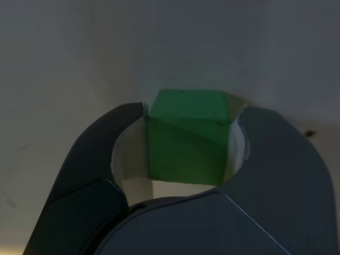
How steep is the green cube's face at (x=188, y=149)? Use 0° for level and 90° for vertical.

9°

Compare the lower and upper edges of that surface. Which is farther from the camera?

lower

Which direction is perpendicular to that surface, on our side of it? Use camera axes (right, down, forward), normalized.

x=-0.09, y=0.36, z=-0.93

